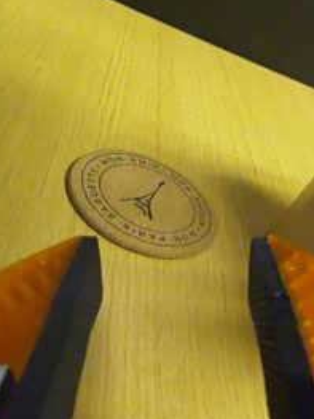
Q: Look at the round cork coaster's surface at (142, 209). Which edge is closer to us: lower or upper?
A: Lower.
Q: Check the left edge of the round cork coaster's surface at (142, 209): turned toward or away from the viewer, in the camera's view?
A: Toward.
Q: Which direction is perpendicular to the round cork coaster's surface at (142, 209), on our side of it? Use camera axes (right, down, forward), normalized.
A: [0.45, -0.65, -0.61]
